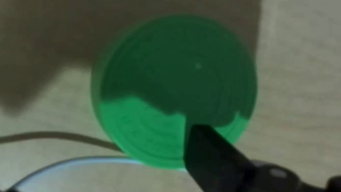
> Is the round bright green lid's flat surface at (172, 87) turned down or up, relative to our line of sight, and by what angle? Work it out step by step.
Normal (right, down, forward): x=0.35, y=0.17, z=-0.92
Result: 9° down
